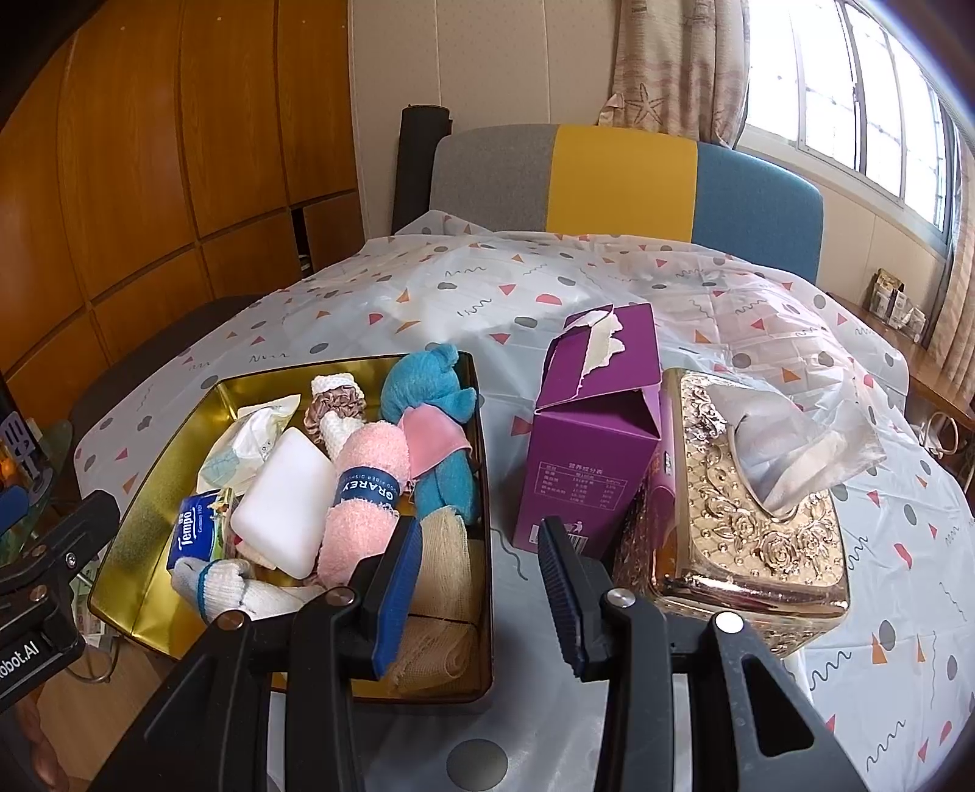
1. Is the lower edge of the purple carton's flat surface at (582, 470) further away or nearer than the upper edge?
Further away.
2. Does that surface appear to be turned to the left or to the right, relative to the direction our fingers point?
Left.
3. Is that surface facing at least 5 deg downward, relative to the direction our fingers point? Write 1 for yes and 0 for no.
1
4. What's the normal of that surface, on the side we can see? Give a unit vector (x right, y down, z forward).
x=-0.27, y=0.56, z=-0.78
